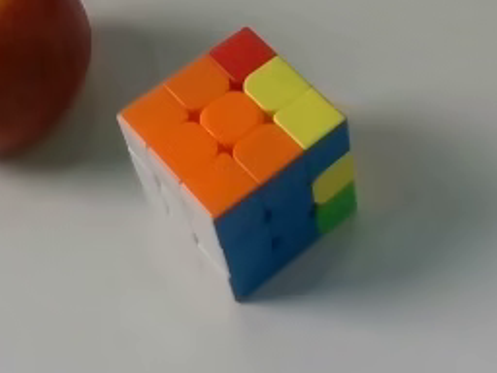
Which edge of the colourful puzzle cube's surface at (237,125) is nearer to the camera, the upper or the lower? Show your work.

Normal (right, down, forward): (-0.13, -0.54, -0.83)
Result: The lower edge

